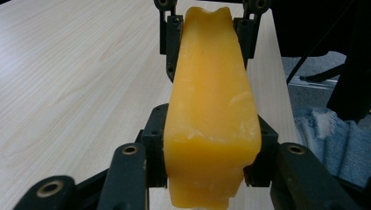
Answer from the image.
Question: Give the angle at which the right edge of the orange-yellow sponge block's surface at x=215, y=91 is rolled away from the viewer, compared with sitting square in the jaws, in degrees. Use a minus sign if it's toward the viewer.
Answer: 1

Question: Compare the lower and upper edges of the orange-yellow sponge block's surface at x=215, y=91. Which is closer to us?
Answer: The lower edge

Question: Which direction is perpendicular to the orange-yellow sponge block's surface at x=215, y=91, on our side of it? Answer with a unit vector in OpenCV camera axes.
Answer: [0.02, -0.60, -0.80]

